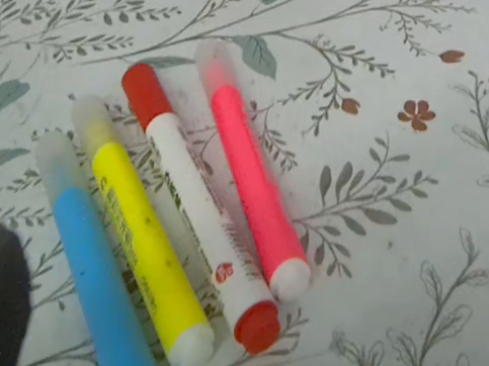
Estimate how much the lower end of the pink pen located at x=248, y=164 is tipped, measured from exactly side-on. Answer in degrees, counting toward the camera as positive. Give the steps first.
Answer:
Ends: lower x=294, y=299; upper x=206, y=41
Axis, upper to lower (right, down, forward): [0.27, 0.69, -0.67]
Result: 45
